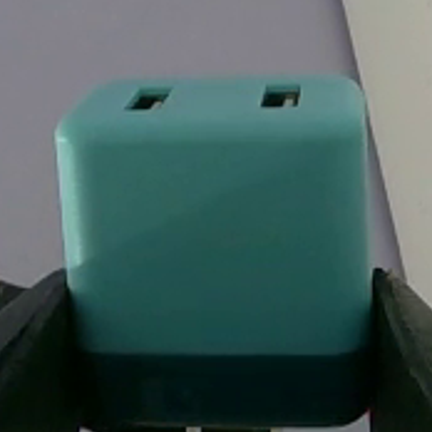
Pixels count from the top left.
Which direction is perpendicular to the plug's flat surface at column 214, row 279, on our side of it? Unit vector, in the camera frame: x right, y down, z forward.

(-0.11, 0.32, -0.94)

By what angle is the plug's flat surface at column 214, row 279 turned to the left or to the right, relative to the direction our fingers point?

4 deg left

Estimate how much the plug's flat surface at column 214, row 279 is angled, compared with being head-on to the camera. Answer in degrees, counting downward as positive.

22

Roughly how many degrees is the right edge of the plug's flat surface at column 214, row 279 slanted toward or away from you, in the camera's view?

7 deg toward

